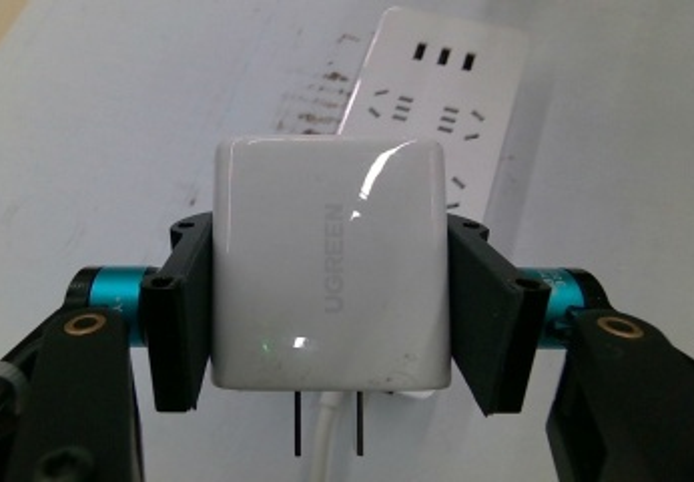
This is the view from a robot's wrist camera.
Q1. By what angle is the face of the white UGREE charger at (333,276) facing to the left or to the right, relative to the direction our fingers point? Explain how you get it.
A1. Normal (right, down, forward): x=0.10, y=0.00, z=-1.00
Fingers: x=-0.13, y=-0.30, z=0.94
Result: Left by 3 degrees.

